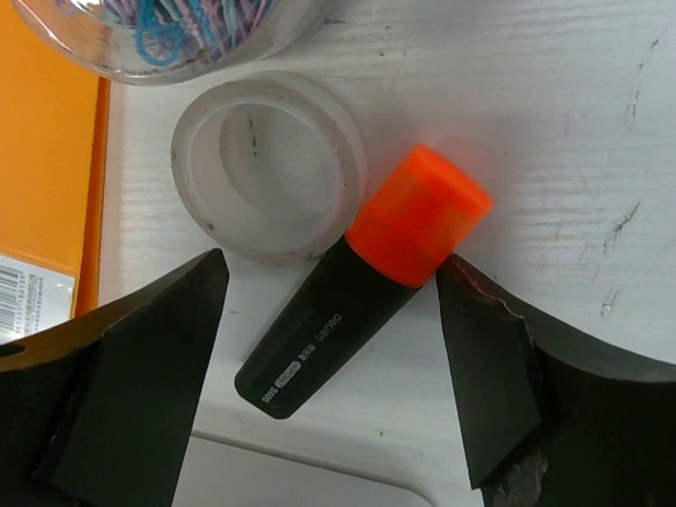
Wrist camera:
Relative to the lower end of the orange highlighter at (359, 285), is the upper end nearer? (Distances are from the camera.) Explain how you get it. Ends: upper (459, 169); lower (253, 407)
Axis, lower to upper (right, down, forward): [0.55, -0.69, -0.47]
Result: Yes
